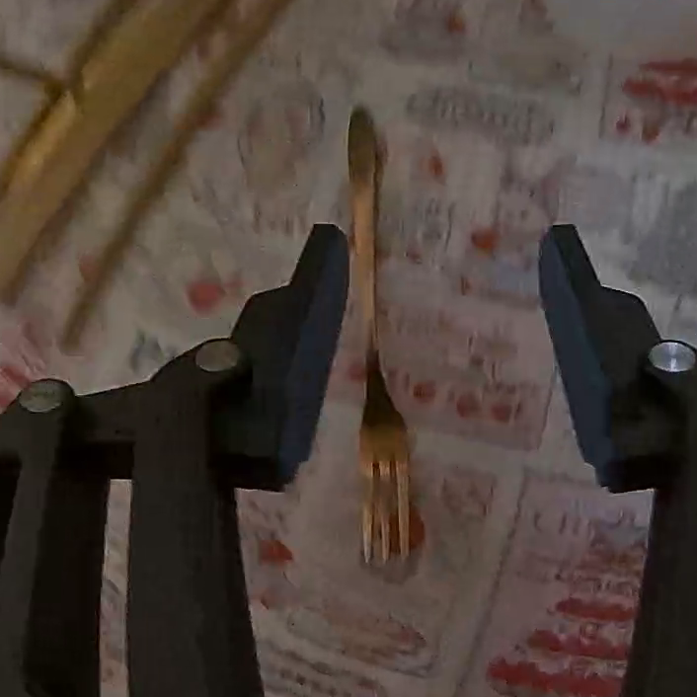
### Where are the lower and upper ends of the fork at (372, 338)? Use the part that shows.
(396, 563) and (358, 109)

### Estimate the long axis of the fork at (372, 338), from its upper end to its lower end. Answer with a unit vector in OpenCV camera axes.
x=0.05, y=0.97, z=-0.22

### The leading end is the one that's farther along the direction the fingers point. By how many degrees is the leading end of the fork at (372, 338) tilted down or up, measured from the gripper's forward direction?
38 degrees up.

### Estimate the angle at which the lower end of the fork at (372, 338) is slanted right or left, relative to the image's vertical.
5 degrees right.

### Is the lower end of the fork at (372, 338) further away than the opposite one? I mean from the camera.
No.

